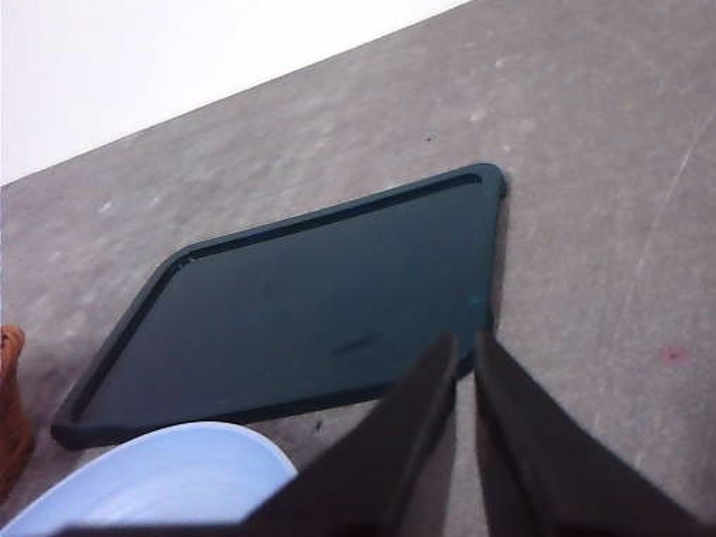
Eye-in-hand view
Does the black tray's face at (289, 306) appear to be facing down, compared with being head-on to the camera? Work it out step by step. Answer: Normal (right, down, forward): (-0.48, -0.70, -0.53)
Result: no
